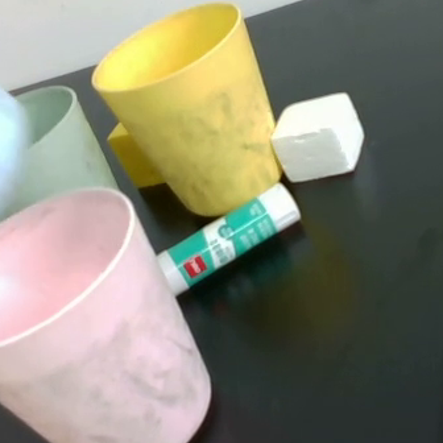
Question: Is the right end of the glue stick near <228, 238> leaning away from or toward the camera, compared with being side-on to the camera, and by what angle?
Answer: 2° away from the camera

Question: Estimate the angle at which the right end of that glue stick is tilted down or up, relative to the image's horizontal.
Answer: 31° up

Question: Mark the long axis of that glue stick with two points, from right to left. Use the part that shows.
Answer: <293, 199> and <163, 276>

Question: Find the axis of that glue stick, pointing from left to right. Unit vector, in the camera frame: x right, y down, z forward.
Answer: [0.86, -0.51, 0.04]

